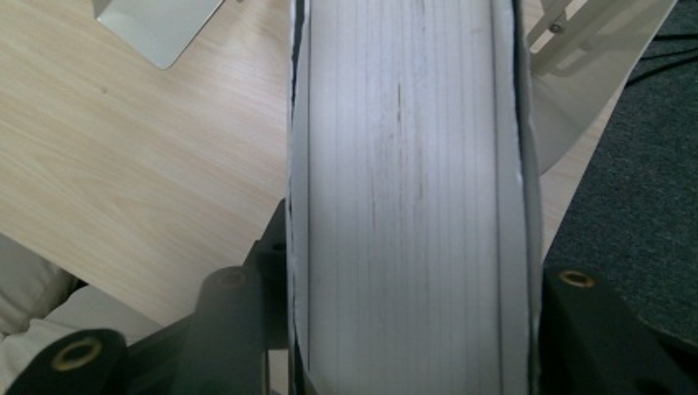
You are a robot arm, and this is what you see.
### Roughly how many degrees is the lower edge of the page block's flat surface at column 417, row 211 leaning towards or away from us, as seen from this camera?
towards by 1 degree

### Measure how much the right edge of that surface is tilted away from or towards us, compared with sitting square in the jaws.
towards by 4 degrees

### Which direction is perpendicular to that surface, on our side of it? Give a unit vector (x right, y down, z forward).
x=-0.07, y=-0.05, z=-1.00

